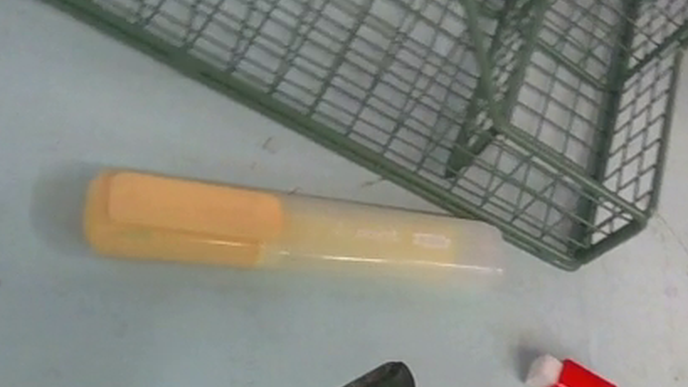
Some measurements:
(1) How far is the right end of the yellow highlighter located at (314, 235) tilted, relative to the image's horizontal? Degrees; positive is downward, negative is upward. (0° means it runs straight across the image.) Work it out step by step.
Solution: Ends: right (503, 253); left (83, 213)
Result: 5
